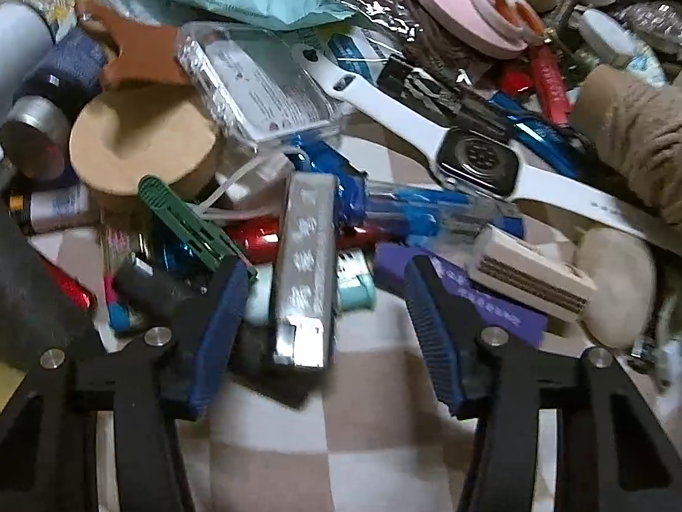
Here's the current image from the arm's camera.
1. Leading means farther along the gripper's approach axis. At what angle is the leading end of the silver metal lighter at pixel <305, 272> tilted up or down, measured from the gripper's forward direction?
33 degrees up
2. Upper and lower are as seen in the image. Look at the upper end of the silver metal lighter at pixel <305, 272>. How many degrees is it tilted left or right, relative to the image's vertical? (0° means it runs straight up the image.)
2 degrees right
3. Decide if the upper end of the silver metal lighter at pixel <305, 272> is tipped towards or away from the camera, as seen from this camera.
away
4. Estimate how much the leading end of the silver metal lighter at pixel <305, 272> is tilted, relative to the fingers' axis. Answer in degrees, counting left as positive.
-1
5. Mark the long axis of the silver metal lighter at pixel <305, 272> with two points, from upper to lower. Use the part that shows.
<309, 173> and <302, 370>
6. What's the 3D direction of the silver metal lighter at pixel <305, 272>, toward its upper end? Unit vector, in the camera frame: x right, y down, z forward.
x=-0.02, y=-0.88, z=0.48
